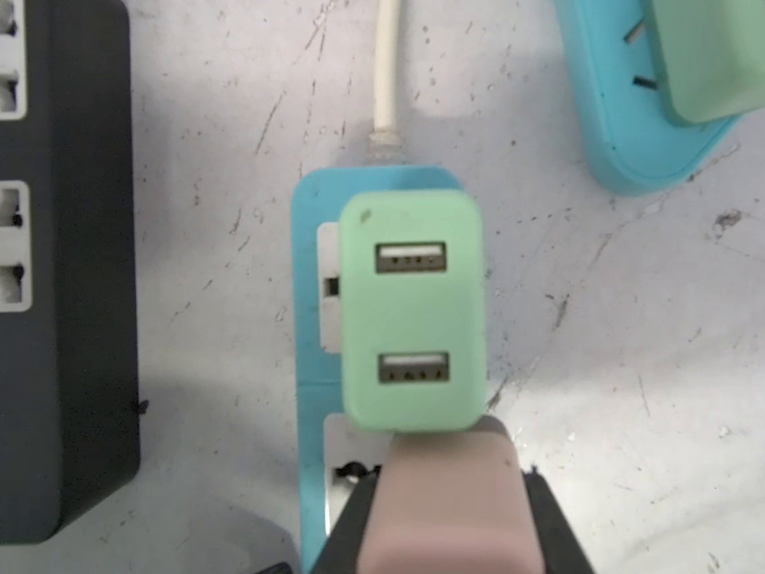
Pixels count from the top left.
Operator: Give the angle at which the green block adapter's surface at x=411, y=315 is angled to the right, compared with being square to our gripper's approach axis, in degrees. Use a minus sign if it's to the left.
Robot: -1
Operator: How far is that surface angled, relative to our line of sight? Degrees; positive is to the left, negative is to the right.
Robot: 5
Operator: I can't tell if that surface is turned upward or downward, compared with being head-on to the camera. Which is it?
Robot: down
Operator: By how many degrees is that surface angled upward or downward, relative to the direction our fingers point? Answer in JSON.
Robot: {"direction": "up", "degrees": 25}
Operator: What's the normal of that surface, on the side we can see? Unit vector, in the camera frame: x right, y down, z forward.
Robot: [-0.15, 0.11, -0.98]
